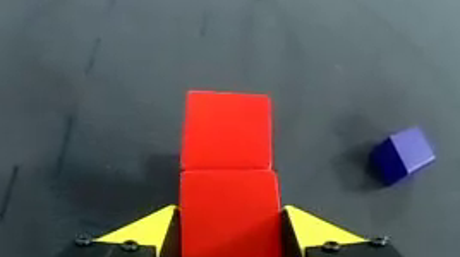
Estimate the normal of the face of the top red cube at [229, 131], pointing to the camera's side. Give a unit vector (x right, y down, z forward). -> [0.07, -0.44, -0.89]
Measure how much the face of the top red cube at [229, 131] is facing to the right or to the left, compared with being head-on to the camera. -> to the right by 4 degrees
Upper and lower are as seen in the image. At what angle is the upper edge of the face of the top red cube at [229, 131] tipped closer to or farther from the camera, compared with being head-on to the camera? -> farther from the camera by 26 degrees
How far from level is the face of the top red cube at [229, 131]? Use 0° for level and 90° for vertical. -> 3 degrees
